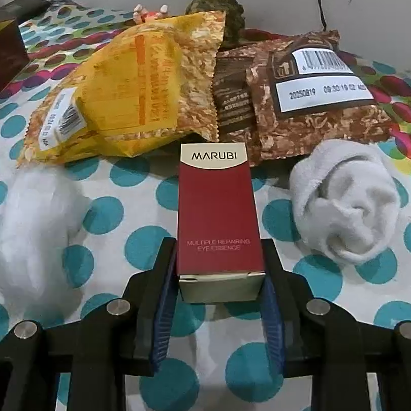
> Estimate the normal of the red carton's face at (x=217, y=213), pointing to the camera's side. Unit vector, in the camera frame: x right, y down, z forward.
x=-0.07, y=-0.55, z=-0.83
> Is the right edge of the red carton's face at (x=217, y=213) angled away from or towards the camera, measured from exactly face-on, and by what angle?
2 degrees towards the camera
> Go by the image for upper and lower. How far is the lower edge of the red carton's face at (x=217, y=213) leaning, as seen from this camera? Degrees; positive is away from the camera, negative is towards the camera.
-32
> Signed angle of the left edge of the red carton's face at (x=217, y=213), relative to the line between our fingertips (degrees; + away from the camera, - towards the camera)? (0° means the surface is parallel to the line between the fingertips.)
2
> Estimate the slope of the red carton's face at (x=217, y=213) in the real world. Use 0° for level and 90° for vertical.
2 degrees
